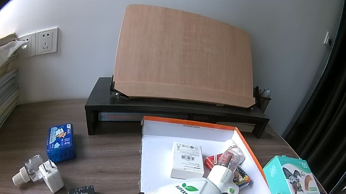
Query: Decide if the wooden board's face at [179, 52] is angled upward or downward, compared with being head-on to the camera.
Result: up
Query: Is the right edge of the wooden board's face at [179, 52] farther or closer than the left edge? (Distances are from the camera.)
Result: farther
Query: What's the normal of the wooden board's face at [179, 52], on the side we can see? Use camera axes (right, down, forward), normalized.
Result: [0.28, -0.17, -0.94]
